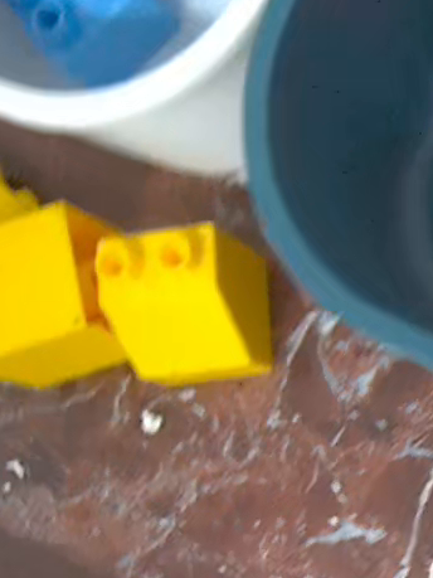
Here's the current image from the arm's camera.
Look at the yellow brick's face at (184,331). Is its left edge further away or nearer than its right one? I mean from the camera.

further away

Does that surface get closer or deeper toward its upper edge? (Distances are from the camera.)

closer

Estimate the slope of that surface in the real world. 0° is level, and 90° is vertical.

42°

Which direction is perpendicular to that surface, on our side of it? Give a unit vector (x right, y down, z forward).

[-0.34, 0.49, -0.80]

